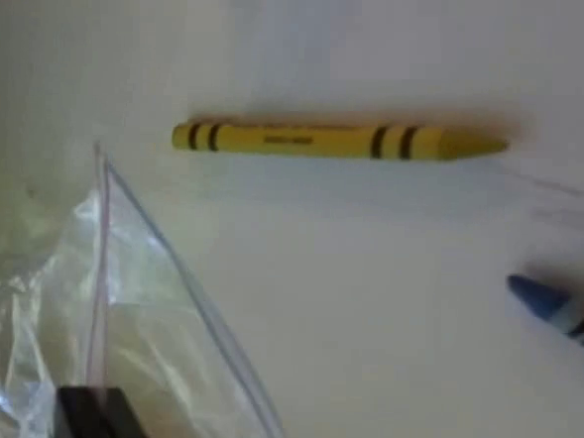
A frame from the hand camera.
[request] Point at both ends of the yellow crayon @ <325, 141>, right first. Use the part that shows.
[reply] <506, 147> and <171, 136>
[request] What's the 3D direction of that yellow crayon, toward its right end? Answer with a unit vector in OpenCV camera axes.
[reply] x=0.91, y=0.15, z=-0.40
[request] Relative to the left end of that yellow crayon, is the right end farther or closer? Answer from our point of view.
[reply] closer
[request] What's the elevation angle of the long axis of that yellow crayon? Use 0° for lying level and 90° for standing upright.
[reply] 1 degree
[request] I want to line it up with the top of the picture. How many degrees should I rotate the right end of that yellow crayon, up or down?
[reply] turn it 2 degrees up
